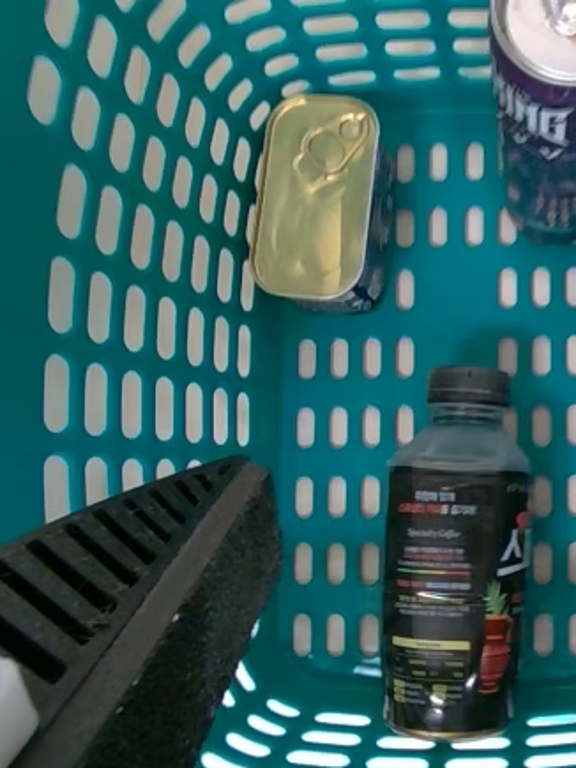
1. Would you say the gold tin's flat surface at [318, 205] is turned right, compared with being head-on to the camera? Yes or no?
no
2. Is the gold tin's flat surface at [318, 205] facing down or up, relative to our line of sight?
up
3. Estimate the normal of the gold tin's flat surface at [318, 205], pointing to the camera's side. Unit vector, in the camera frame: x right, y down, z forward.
(-0.34, -0.12, -0.93)
